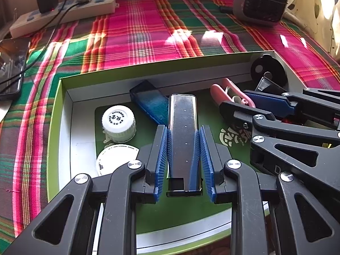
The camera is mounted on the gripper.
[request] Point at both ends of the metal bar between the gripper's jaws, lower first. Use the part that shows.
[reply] (184, 196) and (181, 93)
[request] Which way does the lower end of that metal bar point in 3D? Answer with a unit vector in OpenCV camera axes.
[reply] x=-0.02, y=0.83, z=-0.56
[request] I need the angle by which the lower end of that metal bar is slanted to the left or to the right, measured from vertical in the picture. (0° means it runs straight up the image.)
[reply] 2 degrees to the right
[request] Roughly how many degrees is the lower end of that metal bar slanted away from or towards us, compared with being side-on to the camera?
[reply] 31 degrees towards us
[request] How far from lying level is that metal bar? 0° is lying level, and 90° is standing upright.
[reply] 4 degrees
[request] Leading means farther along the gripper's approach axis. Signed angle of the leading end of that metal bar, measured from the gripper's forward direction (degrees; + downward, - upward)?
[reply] -27
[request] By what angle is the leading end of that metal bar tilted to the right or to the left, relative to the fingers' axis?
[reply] 1 degree to the left
